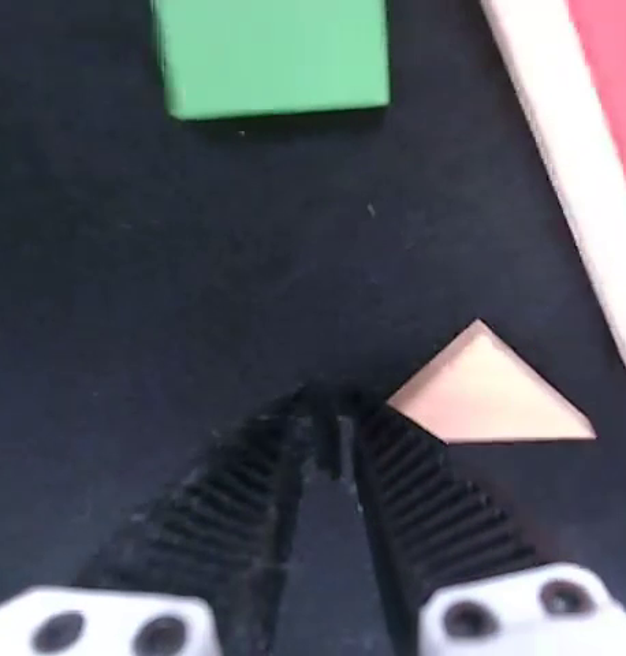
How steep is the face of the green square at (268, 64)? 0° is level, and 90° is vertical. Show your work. Normal (right, down, forward): (-0.04, 0.41, -0.91)
Up: (-0.12, 0.44, -0.89)
Result: 5 degrees.
